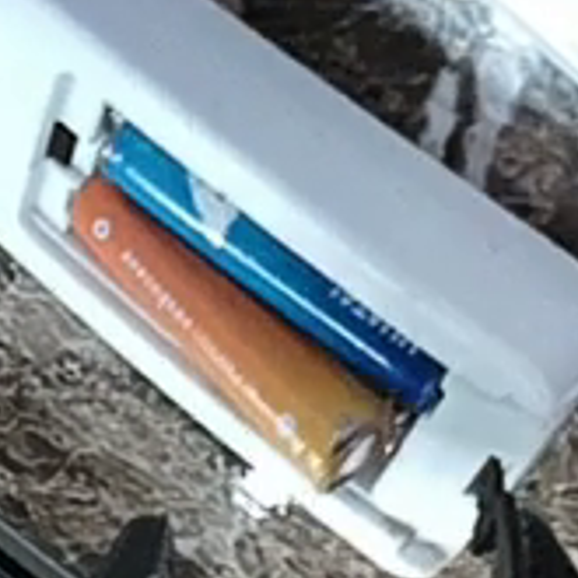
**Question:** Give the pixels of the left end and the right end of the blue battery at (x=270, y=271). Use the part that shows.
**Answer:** (x=105, y=141) and (x=438, y=397)

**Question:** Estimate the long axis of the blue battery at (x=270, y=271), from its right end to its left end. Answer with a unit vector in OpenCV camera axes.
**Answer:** [-0.77, -0.59, 0.25]

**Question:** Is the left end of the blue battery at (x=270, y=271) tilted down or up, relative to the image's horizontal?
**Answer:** up

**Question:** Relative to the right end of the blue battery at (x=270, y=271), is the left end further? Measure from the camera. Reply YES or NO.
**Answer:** YES

